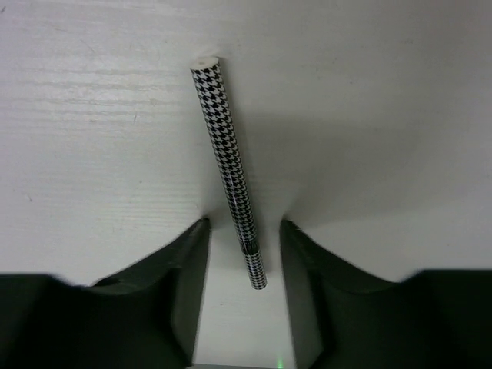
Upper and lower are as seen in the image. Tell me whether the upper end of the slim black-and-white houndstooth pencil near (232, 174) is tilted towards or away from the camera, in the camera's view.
Towards
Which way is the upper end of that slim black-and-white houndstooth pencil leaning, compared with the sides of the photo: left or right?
Left
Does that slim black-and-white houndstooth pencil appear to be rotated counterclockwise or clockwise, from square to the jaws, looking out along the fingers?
Counterclockwise
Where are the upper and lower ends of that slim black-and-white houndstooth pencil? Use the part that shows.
(202, 58) and (260, 288)
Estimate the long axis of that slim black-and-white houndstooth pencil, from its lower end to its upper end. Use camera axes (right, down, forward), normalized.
x=-0.16, y=-0.73, z=-0.66
